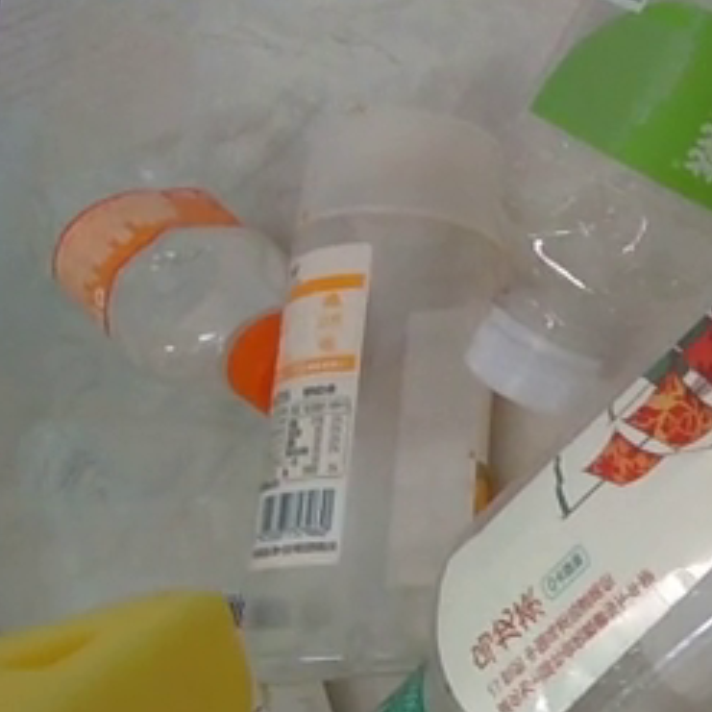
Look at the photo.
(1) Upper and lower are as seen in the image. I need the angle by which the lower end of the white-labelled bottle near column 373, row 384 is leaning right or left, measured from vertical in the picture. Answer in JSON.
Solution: {"direction": "left", "degrees": 6}
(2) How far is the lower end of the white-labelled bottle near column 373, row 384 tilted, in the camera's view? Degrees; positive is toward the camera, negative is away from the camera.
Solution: 11
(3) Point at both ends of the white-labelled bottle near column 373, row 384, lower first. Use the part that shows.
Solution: column 342, row 681 and column 403, row 109
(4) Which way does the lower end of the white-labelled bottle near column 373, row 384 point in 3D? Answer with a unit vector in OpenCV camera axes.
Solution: x=-0.09, y=0.97, z=-0.21
